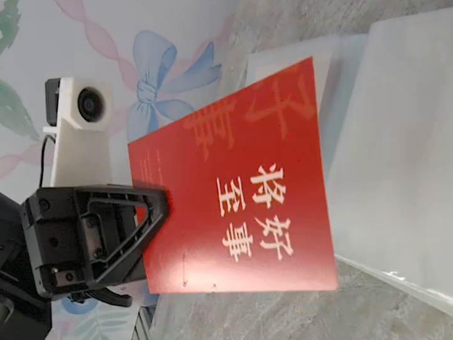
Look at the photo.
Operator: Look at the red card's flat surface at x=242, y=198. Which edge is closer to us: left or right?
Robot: right
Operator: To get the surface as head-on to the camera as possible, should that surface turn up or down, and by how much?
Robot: turn it up by 3 deg
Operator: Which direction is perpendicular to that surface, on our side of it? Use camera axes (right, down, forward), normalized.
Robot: x=-0.66, y=0.00, z=-0.75
